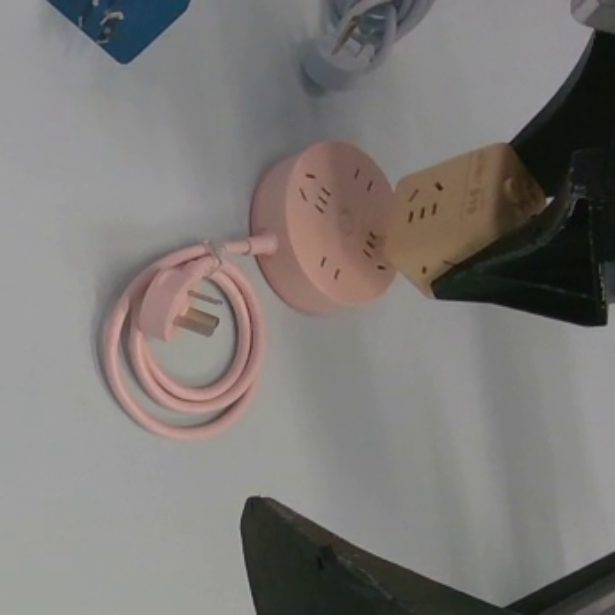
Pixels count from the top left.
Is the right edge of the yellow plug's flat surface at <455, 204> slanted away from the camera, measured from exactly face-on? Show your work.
Normal (right, down, forward): [-0.59, -0.44, -0.68]
Result: no

